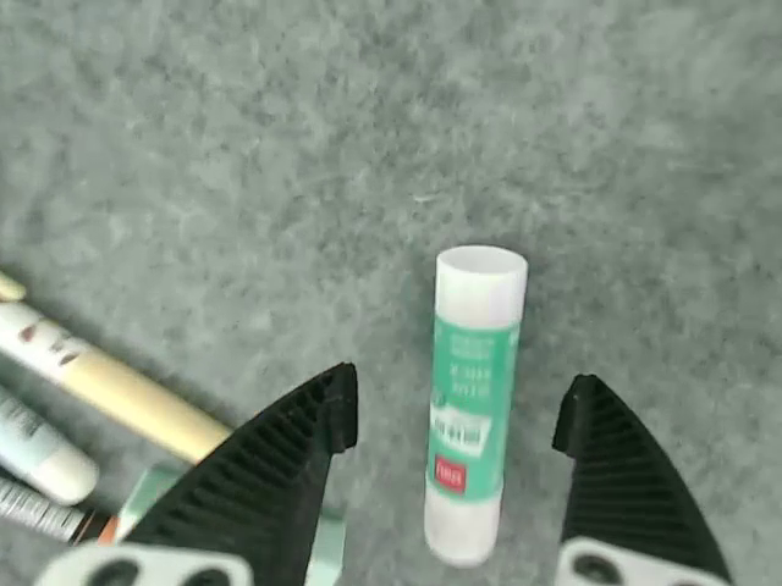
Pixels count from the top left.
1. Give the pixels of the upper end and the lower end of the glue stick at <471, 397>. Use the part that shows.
<484, 245> and <457, 565>
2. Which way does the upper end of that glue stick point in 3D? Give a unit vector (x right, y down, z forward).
x=0.02, y=-0.94, z=-0.34
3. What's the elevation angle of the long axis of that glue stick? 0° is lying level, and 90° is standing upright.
1°
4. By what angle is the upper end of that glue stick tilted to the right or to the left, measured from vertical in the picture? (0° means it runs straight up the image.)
right by 5°
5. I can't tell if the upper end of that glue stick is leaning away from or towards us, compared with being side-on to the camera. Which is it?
towards
